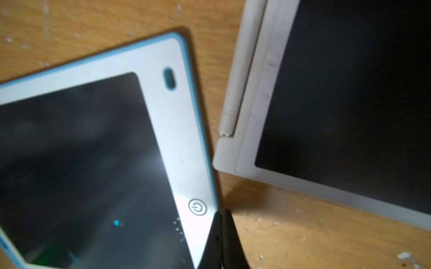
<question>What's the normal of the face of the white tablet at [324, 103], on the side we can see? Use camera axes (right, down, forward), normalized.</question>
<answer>x=-0.20, y=0.33, z=-0.92</answer>
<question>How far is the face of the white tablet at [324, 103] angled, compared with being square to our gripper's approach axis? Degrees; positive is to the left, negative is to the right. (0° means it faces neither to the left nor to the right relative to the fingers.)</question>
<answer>11</answer>
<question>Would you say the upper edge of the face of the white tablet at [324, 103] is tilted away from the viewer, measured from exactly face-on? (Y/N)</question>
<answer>N</answer>
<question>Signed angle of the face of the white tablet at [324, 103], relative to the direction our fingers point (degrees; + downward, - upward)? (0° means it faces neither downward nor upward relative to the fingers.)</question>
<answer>-7</answer>
